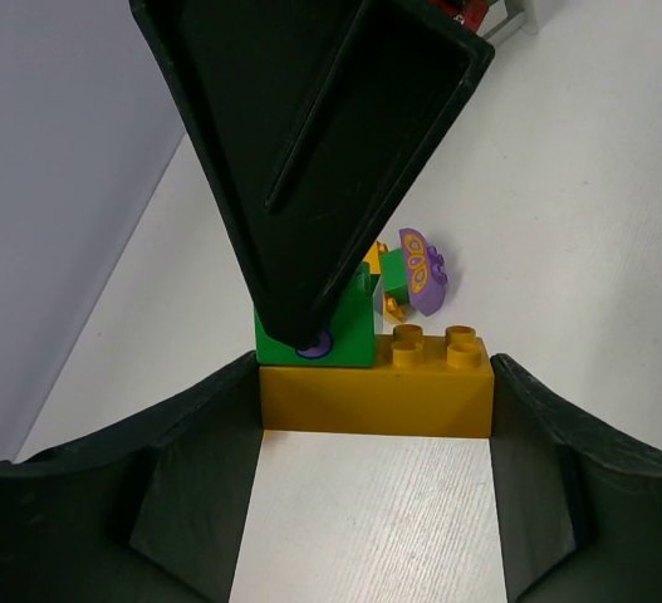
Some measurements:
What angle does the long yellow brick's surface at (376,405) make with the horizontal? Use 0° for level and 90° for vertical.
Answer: 44 degrees
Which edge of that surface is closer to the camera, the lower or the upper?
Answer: upper
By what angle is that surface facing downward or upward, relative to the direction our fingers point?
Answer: 30 degrees up
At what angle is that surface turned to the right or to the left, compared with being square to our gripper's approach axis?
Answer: 4 degrees left
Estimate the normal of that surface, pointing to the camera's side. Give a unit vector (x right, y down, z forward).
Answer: (-0.18, 0.34, -0.92)
